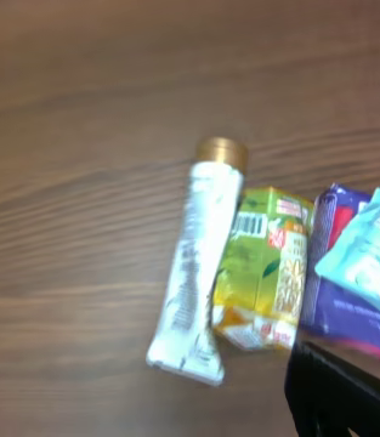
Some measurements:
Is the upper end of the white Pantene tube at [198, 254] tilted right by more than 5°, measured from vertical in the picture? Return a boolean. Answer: true
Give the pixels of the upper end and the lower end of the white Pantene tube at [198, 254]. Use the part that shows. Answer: [226, 139] and [169, 372]
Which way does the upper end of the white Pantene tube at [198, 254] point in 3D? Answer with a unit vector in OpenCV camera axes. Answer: x=0.23, y=-0.96, z=0.14
